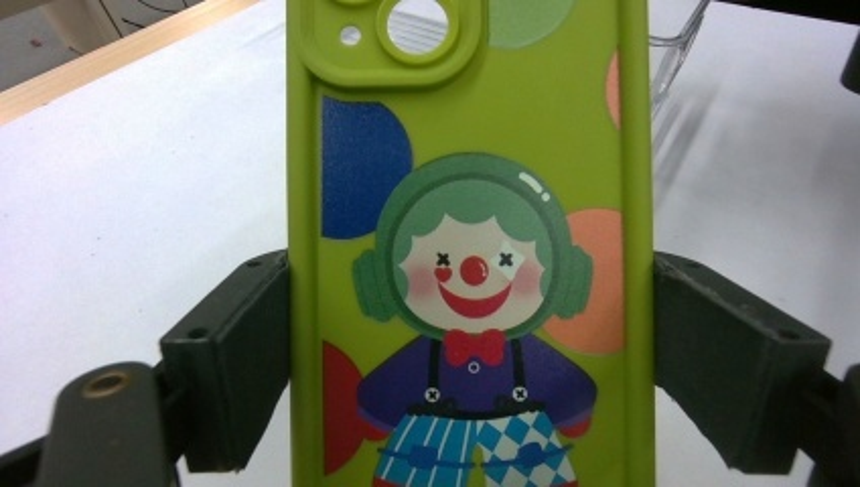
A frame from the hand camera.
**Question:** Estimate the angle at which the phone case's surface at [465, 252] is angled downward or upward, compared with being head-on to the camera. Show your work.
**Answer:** Normal (right, down, forward): [-0.02, 0.05, -1.00]
Result: downward by 4 degrees

